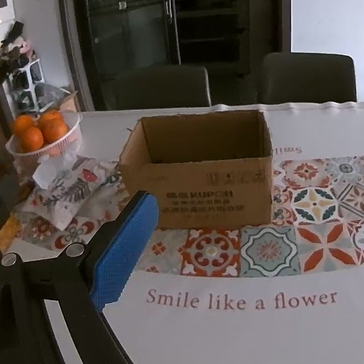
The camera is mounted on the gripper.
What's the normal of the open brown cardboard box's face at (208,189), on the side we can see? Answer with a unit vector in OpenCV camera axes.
[-0.14, 0.68, -0.72]
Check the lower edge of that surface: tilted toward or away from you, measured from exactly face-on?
away
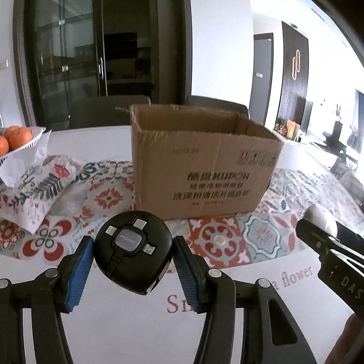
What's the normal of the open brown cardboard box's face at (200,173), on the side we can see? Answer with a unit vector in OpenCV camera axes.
[0.24, 0.61, -0.76]
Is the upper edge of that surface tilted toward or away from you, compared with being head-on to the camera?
toward
